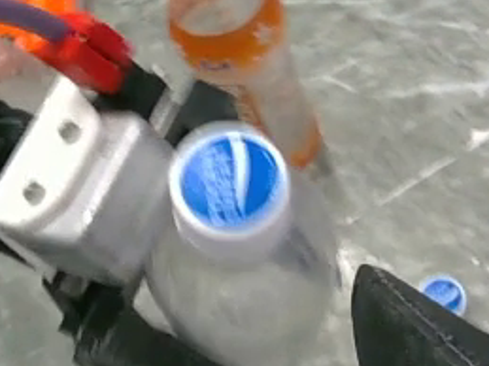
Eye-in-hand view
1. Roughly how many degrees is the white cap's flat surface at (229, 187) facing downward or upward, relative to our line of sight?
upward by 18 degrees
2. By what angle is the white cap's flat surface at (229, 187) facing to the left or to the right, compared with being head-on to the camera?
0 degrees
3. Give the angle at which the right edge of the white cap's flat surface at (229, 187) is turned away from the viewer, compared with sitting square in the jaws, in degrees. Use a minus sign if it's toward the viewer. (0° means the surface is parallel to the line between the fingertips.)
-2
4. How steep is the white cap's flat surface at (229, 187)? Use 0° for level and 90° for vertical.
16 degrees
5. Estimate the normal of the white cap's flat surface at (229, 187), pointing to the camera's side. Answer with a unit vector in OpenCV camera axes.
x=0.03, y=-0.32, z=-0.95
